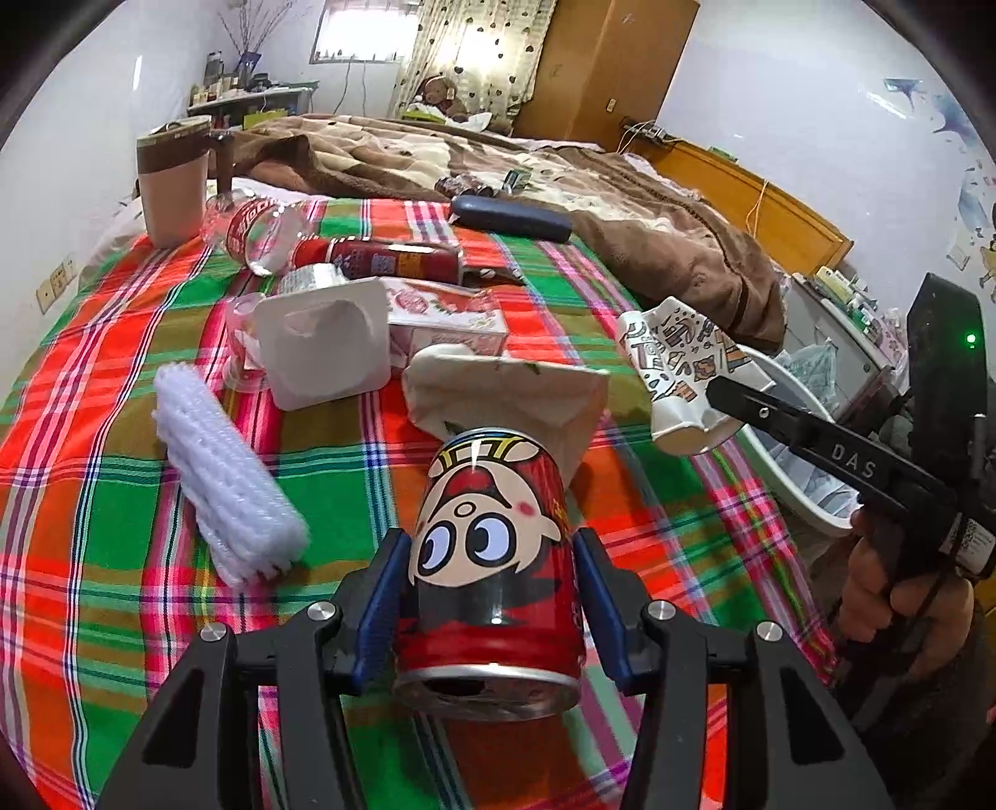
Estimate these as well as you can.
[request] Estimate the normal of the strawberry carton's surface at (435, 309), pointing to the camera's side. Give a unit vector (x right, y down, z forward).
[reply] [0.34, -0.70, -0.63]
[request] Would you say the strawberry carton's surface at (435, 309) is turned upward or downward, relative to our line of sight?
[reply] Upward.
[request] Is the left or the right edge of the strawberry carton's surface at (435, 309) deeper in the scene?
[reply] The right edge.
